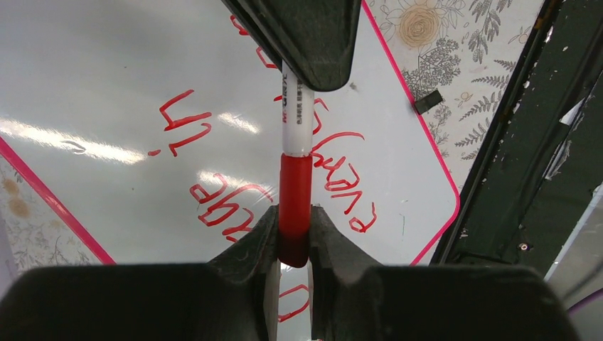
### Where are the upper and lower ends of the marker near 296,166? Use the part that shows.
299,63 and 293,267

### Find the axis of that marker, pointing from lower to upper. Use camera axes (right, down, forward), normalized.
(0.03, -0.96, -0.29)

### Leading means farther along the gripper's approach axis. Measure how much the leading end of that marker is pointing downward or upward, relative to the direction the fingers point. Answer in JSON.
{"direction": "up", "degrees": 57}

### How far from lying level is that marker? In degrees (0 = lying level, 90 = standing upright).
5 deg

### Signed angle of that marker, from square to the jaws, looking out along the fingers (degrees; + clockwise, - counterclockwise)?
2

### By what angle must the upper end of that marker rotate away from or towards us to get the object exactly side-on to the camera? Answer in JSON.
{"turn": "away", "degrees": 18}

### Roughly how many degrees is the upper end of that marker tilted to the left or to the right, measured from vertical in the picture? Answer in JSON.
{"direction": "right", "degrees": 2}

